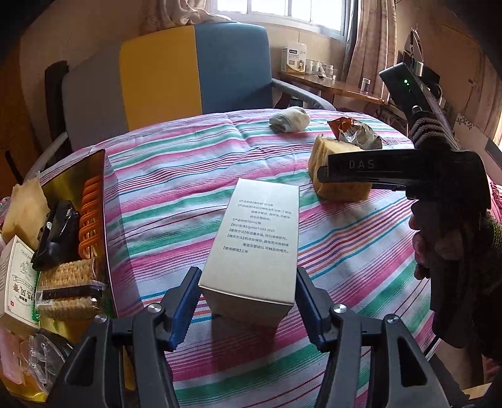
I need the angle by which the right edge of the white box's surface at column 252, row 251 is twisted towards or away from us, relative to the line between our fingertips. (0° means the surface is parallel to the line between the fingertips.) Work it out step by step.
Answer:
Normal (right, down, forward): (0.03, -0.73, -0.69)
Line between the fingertips: (1.00, 0.01, 0.03)
Result: 0 degrees
